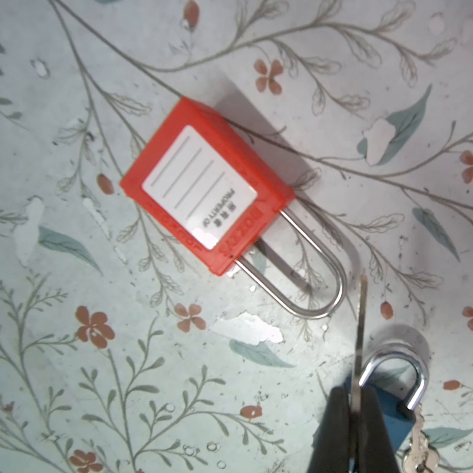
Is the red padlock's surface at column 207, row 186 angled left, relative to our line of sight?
Yes

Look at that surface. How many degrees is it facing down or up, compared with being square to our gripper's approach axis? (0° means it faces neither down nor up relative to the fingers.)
12° up

